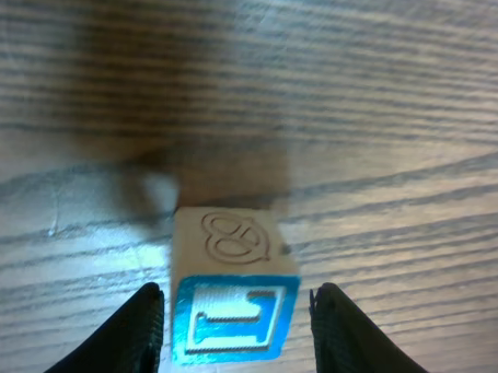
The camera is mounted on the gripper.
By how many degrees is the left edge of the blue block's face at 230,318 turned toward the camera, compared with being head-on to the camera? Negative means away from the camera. 11
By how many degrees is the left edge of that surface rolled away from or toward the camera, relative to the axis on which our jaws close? 9° toward
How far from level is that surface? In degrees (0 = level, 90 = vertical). 3°
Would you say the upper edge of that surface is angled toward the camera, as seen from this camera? yes
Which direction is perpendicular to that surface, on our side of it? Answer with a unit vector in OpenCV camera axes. (0.18, 0.41, -0.89)
